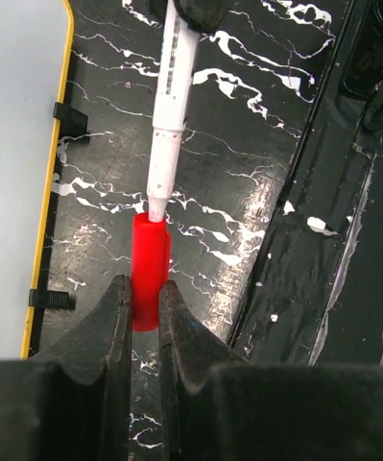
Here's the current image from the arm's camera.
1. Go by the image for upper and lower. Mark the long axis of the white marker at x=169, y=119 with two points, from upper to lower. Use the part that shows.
x=185, y=2 and x=155, y=222
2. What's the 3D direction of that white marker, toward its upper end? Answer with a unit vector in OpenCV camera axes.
x=0.16, y=-0.88, z=-0.44
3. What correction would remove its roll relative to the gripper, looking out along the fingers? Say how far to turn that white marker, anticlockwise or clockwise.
Turn it 7° anticlockwise.
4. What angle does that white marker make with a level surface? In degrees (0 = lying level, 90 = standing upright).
38°.
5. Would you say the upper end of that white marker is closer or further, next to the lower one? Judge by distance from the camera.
Closer.
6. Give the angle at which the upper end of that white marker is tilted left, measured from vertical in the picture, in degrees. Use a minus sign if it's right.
-8
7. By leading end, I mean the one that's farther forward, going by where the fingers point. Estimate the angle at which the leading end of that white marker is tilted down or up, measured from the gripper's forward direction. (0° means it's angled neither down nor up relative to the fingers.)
68° up.
